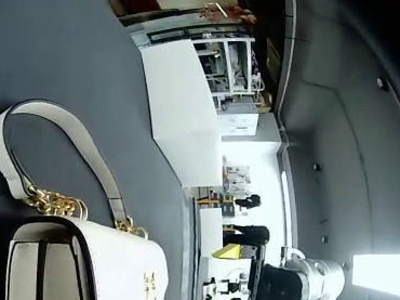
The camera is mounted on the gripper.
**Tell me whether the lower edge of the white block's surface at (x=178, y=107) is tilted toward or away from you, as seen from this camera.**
toward me

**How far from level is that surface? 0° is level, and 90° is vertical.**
87 degrees

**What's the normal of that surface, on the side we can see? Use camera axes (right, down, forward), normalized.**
(-0.05, -0.44, -0.90)

